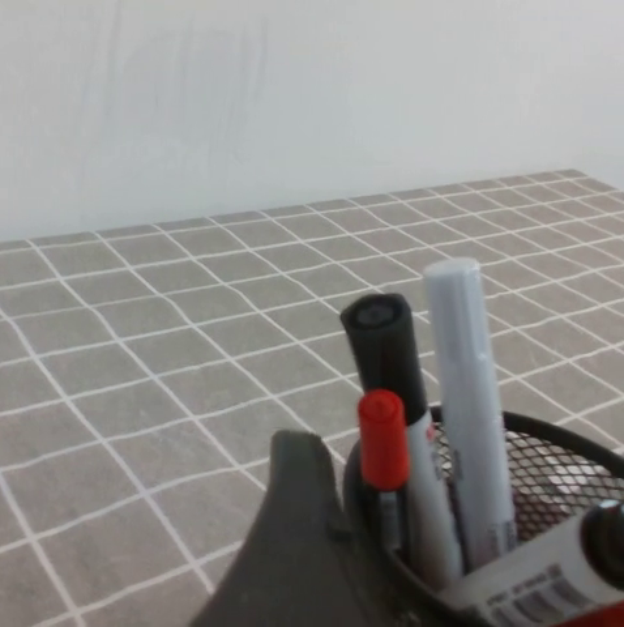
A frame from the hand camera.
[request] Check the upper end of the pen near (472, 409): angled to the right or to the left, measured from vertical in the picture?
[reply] to the left
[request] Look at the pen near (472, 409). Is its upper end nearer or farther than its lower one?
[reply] nearer
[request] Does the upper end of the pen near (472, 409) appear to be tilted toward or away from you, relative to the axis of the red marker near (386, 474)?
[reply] away from me
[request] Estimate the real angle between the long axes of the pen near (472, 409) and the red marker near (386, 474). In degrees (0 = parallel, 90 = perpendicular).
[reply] 27 degrees
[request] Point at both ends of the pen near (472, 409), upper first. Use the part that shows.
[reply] (450, 259) and (497, 568)
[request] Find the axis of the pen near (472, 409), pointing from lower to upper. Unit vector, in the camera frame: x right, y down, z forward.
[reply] x=-0.19, y=-0.94, z=-0.28
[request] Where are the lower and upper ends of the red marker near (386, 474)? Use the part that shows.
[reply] (393, 562) and (380, 389)
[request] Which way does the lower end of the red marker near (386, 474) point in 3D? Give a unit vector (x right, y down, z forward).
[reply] x=0.11, y=0.73, z=0.68
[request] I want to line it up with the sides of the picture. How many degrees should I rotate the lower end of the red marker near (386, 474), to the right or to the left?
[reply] turn it 5 degrees to the left
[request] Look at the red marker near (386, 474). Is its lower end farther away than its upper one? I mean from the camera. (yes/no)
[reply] yes
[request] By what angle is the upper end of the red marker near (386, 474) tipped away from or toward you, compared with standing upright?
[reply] 20 degrees toward me
